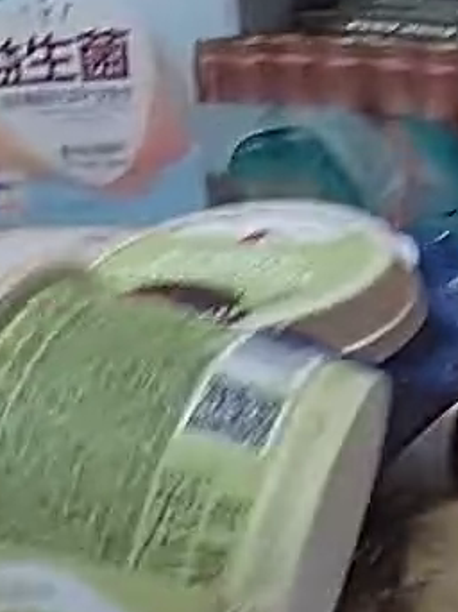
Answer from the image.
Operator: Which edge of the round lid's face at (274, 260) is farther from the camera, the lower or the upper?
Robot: the upper edge
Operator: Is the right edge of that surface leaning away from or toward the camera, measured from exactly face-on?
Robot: toward the camera
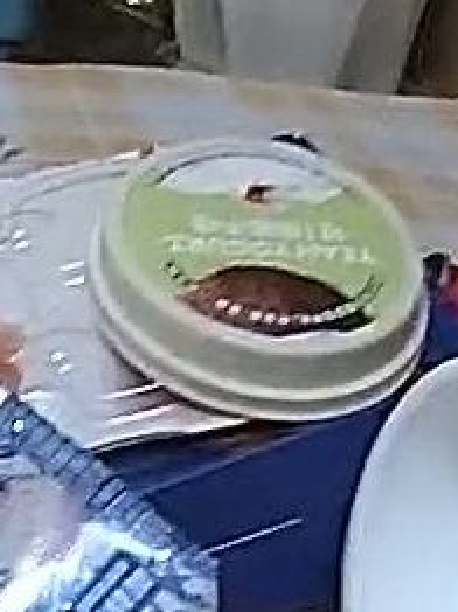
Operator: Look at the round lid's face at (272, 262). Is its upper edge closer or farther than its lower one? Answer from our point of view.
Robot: farther
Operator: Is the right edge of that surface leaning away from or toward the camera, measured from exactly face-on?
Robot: away from the camera
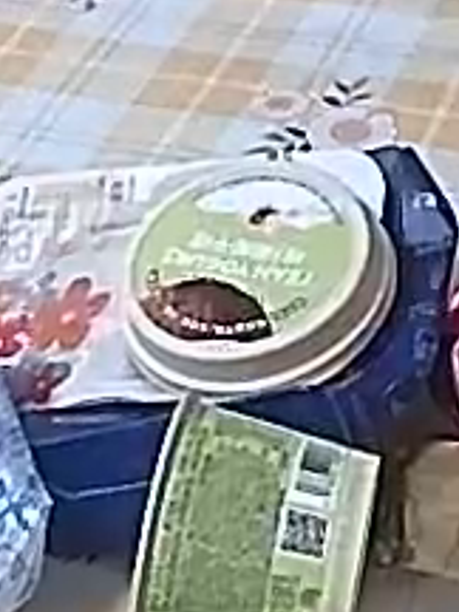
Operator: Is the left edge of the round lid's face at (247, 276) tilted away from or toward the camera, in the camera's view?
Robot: away from the camera
